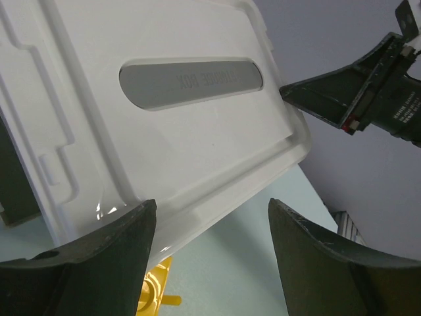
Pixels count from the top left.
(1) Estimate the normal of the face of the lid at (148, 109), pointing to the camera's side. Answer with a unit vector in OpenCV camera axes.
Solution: [0.66, -0.28, -0.69]
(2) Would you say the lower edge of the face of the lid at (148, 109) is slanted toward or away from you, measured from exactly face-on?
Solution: Toward
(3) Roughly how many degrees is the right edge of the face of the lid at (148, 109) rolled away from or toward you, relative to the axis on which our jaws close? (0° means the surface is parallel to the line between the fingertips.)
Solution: Away by 42°
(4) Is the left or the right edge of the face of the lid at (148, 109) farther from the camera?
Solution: Right
